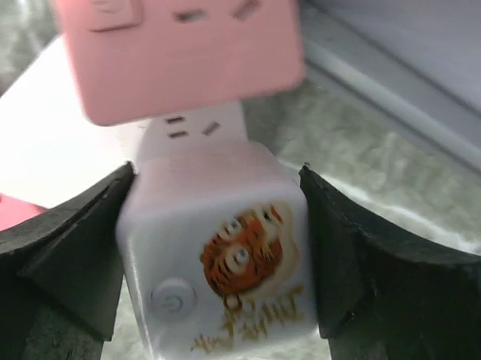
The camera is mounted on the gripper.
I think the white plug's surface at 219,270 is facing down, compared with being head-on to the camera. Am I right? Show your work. Normal (right, down, forward): x=0.16, y=0.21, z=-0.96
Result: Yep
